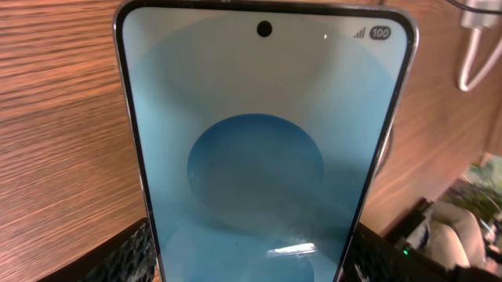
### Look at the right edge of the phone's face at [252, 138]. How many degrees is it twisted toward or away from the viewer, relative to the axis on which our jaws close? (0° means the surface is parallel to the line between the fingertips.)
0°.

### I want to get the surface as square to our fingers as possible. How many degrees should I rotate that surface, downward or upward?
Turn it downward by 1°.

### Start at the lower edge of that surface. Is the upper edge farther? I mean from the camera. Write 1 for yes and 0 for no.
0

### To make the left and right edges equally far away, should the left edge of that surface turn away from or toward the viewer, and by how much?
0°.

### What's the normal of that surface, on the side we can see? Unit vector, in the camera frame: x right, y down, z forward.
x=-0.01, y=0.42, z=-0.91

